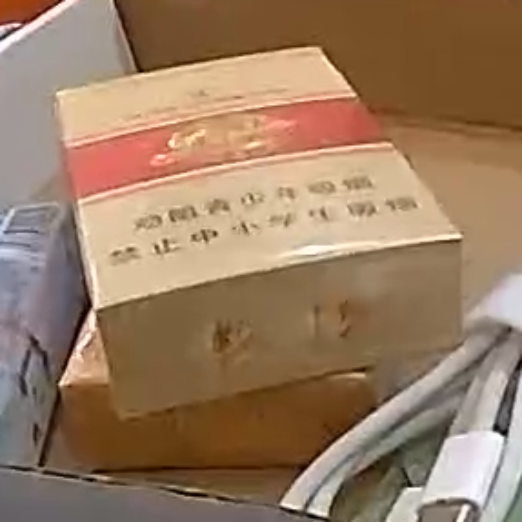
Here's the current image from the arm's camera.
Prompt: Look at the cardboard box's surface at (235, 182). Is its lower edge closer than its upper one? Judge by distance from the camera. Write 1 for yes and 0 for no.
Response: 1

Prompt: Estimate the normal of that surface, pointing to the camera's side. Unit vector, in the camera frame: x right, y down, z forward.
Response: x=-0.09, y=-0.84, z=-0.53

